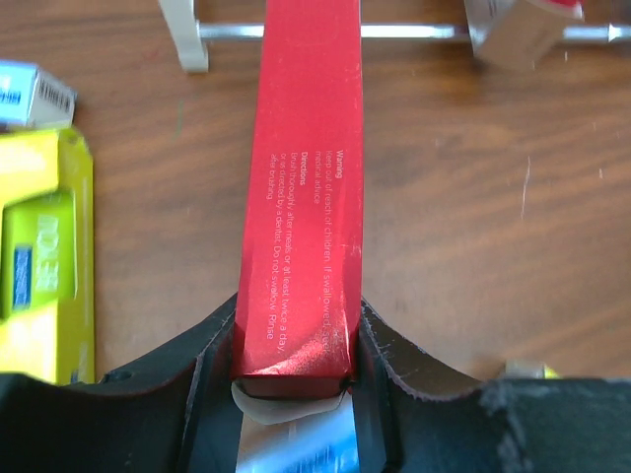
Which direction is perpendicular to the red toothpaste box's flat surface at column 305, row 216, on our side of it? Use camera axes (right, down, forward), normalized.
x=-0.08, y=-0.40, z=-0.91

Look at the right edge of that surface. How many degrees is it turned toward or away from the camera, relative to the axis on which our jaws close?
5° toward

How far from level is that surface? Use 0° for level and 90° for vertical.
11°

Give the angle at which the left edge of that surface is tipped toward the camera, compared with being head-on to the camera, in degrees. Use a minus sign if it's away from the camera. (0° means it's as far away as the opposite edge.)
-7

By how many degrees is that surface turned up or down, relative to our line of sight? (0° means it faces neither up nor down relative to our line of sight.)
26° up

